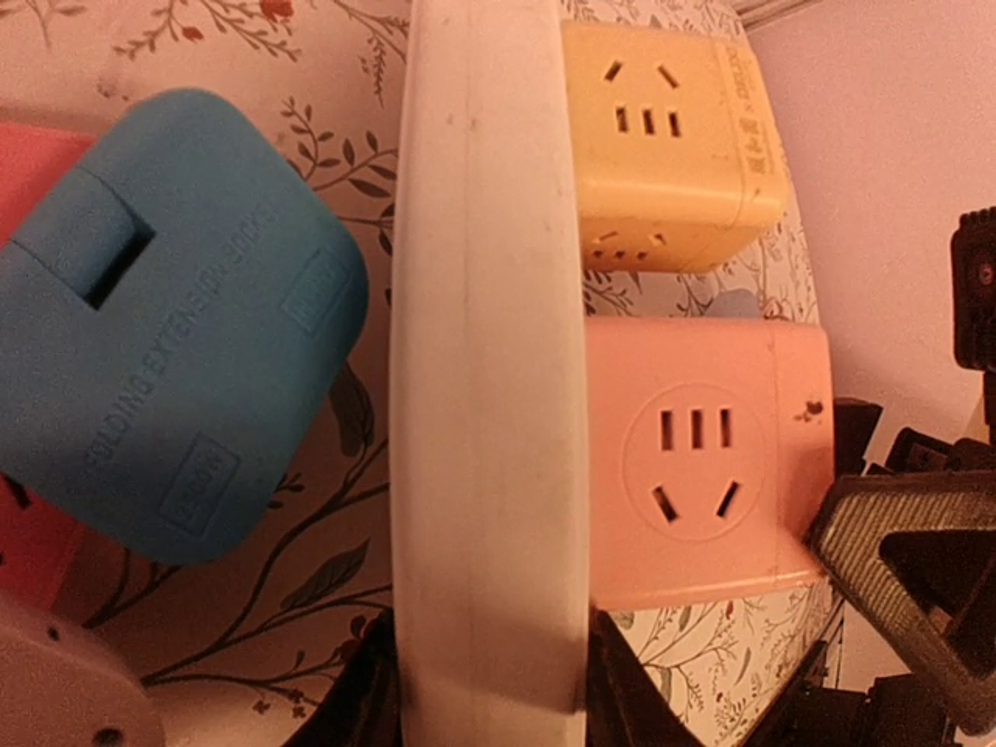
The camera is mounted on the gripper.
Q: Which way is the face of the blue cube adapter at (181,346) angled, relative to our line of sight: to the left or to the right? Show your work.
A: Normal (right, down, forward): x=0.78, y=0.00, z=-0.63
Result: right
